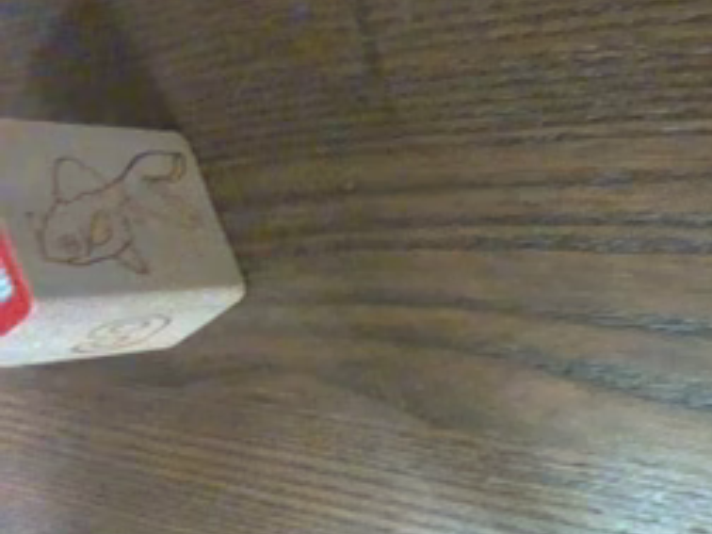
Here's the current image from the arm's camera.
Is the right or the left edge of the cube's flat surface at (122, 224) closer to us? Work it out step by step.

Normal (right, down, forward): (0.53, -0.38, -0.76)
Result: Left.

